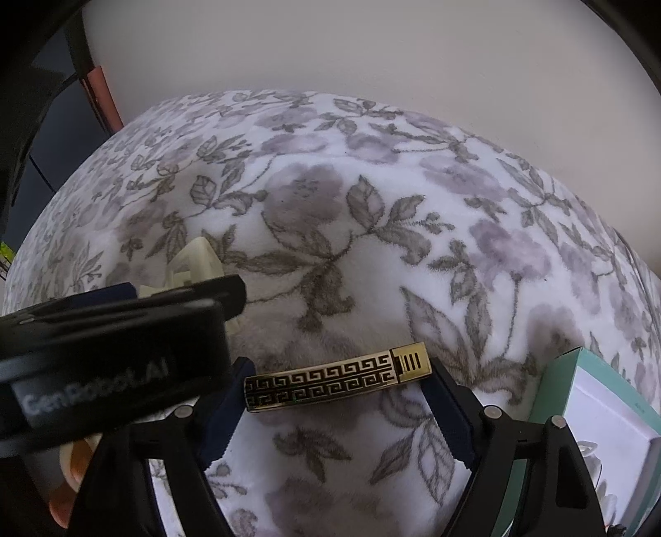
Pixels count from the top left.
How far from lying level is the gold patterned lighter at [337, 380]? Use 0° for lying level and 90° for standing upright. 3 degrees
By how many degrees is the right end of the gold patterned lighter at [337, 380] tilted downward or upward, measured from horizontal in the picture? Up by 13 degrees
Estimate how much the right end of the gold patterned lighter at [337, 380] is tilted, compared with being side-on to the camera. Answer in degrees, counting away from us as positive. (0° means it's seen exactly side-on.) 2
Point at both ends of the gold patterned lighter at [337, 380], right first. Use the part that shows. [428, 355] and [244, 397]
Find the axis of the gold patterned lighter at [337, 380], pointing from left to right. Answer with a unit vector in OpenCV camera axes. (0.98, -0.19, 0.10)
